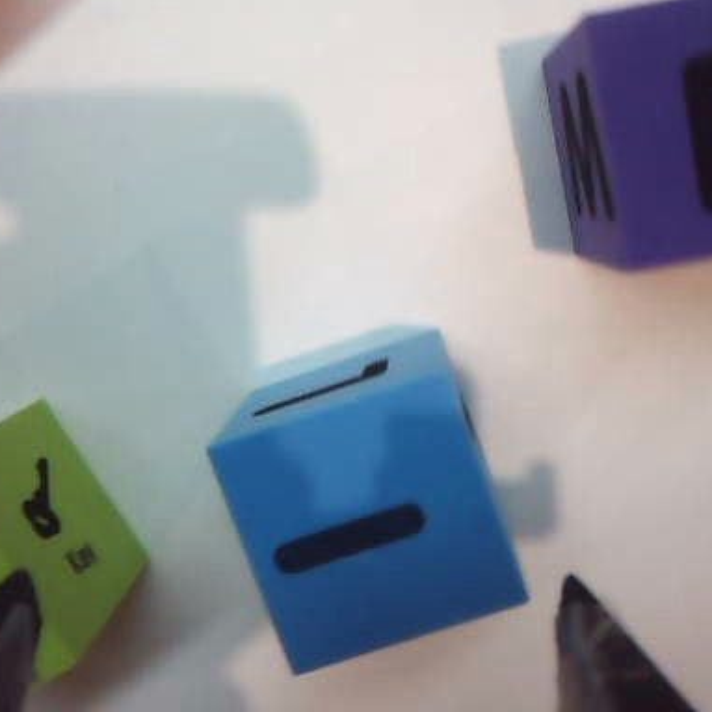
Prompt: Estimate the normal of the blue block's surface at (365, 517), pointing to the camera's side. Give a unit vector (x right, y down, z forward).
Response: x=-0.07, y=0.20, z=-0.98

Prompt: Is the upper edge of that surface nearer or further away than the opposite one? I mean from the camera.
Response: nearer

